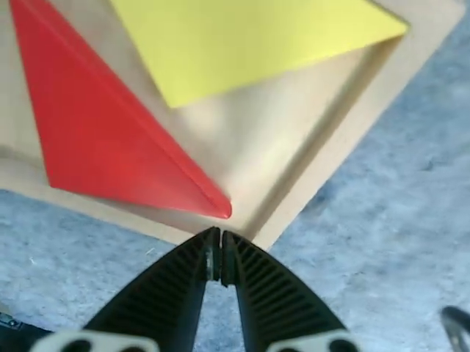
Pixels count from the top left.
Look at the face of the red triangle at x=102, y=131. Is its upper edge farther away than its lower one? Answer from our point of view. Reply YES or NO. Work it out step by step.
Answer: Normal (right, down, forward): x=-0.04, y=0.63, z=-0.78
Result: NO
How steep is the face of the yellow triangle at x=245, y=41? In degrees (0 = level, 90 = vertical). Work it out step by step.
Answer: Normal (right, down, forward): x=-0.03, y=0.63, z=-0.78
Up: x=-0.06, y=0.62, z=-0.78
Result: 2°
